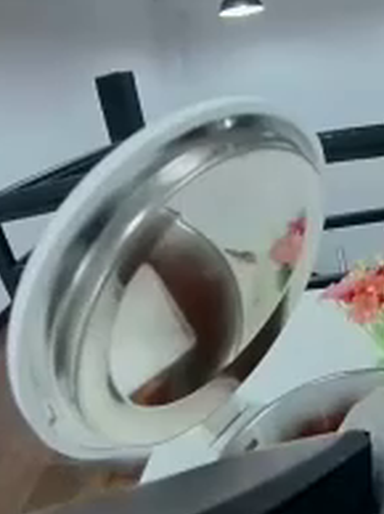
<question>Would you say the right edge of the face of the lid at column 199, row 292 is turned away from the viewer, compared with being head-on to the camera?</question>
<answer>Yep</answer>
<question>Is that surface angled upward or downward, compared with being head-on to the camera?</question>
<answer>Downward</answer>
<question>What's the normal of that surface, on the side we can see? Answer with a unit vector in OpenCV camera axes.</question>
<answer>(0.61, 0.46, -0.64)</answer>
